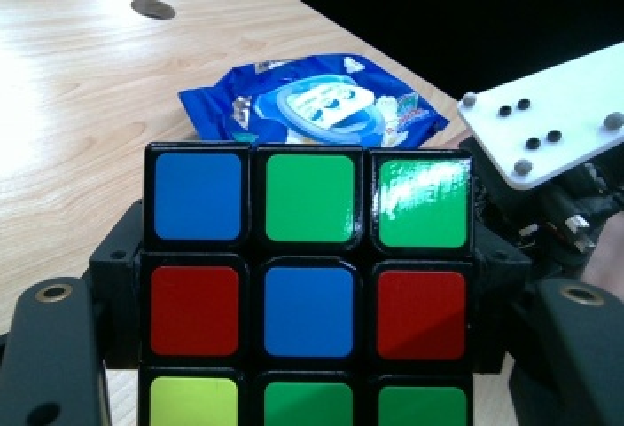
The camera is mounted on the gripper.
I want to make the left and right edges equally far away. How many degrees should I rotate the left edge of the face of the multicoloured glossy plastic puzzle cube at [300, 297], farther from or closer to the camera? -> turn it 5 degrees farther from the camera
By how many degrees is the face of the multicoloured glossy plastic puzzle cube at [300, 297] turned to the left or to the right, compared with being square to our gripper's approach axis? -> 3 degrees to the left
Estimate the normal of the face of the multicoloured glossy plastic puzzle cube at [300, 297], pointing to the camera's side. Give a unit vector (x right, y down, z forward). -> x=0.11, y=-0.05, z=-0.99
